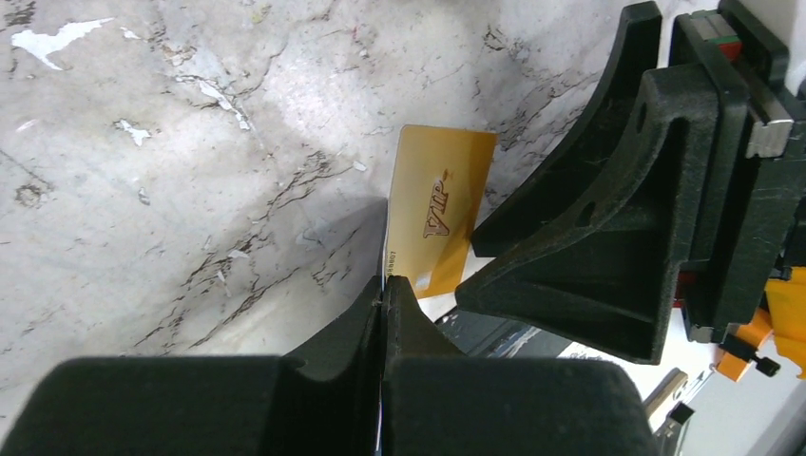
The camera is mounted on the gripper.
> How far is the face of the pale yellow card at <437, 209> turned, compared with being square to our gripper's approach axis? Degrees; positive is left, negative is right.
-33
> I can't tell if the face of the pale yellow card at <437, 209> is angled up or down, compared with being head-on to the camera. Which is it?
Down
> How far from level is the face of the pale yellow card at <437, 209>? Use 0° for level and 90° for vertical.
1 degree
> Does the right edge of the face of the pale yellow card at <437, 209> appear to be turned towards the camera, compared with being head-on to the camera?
No
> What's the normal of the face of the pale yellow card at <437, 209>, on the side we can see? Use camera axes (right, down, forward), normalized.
(0.52, 0.39, -0.76)
